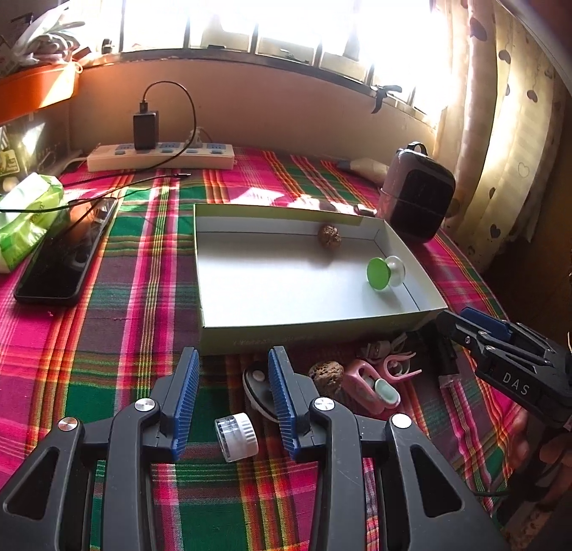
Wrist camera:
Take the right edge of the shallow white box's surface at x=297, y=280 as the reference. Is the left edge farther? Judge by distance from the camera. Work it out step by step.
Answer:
Normal (right, down, forward): x=0.27, y=-0.69, z=-0.68
Result: no
